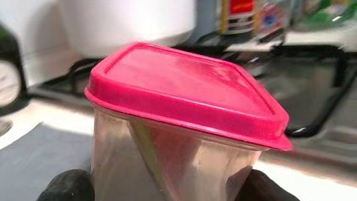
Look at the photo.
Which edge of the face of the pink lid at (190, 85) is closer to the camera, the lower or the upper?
lower
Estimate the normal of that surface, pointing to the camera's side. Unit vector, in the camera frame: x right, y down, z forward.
(0.23, -0.93, -0.28)
